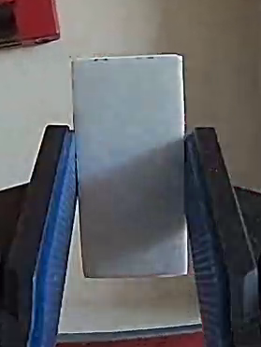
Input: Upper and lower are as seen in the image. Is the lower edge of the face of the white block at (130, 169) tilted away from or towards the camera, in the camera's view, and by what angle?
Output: 15° away from the camera.
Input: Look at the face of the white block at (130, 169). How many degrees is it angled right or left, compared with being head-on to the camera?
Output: 1° left.
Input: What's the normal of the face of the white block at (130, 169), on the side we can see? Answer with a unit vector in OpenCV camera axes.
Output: (-0.02, 0.26, -0.97)
